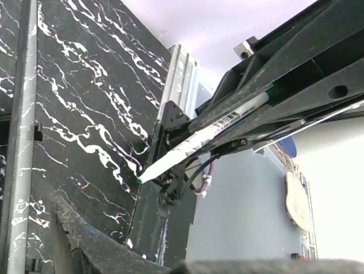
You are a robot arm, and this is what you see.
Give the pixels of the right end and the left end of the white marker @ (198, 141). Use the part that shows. (267, 93) and (139, 181)
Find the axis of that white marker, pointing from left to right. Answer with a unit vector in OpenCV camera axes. [0.68, -0.49, 0.55]
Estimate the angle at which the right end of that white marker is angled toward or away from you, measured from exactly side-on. Away by 36 degrees.
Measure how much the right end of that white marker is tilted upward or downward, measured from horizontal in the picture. Up by 34 degrees.
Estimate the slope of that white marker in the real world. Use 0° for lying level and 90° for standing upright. 29 degrees.
